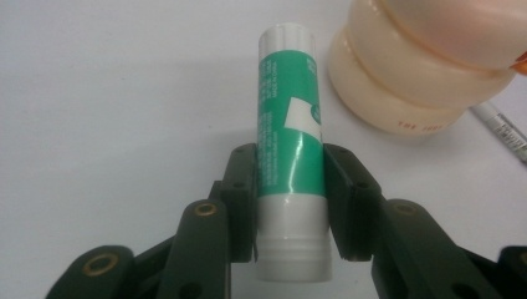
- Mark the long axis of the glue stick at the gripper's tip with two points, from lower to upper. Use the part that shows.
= (292, 281) and (287, 23)
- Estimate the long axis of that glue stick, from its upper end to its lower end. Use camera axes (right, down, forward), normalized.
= (-0.01, 0.95, -0.30)
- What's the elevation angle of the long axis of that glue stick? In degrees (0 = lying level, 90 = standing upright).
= 9 deg.
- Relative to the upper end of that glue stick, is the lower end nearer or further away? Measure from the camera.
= Nearer.
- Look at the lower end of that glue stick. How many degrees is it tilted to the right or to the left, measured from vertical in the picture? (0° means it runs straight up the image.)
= 1 deg right.
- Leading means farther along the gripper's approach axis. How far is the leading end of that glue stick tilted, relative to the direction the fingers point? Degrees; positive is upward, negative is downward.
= 55
